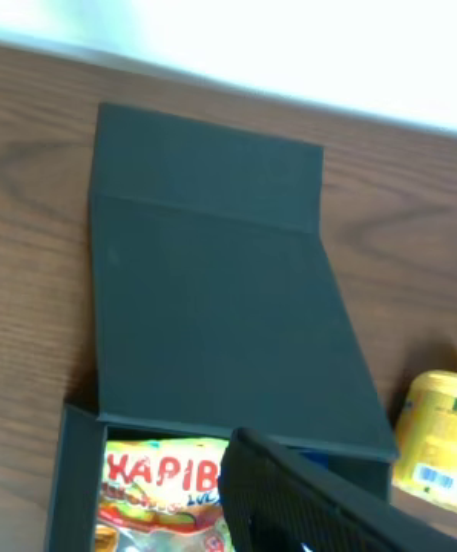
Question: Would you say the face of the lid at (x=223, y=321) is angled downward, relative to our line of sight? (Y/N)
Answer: N

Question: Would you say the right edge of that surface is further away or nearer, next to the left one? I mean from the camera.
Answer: further away

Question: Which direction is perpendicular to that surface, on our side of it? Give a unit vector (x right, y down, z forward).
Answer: [0.52, -0.53, -0.67]

